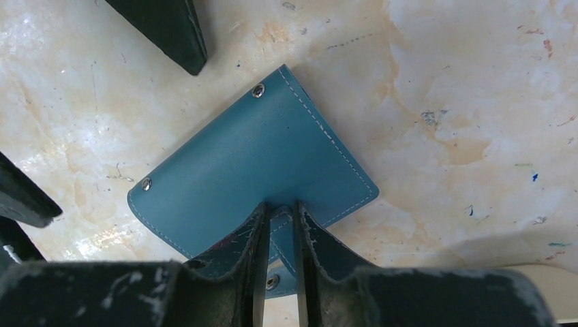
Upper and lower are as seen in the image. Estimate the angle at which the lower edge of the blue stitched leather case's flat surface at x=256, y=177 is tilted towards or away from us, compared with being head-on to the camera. 26 deg away from us
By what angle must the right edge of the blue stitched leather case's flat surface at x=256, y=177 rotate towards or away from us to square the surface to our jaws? turn it 1 deg towards us
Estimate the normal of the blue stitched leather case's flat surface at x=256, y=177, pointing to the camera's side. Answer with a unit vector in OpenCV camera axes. [0.02, 0.40, -0.92]
